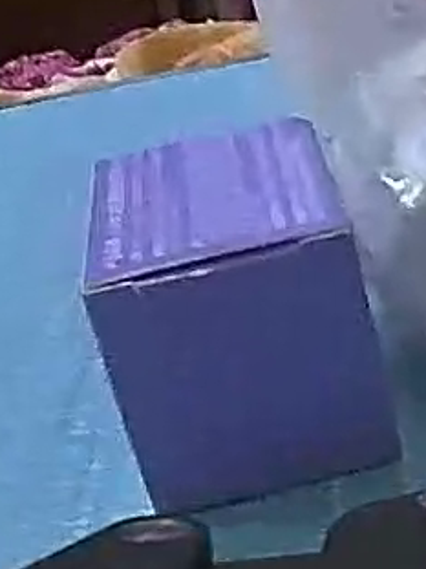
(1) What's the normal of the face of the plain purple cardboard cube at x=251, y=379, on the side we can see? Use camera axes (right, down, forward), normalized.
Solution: [0.02, 0.44, -0.90]
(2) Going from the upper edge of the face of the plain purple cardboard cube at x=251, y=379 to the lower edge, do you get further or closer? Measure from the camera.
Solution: Further.
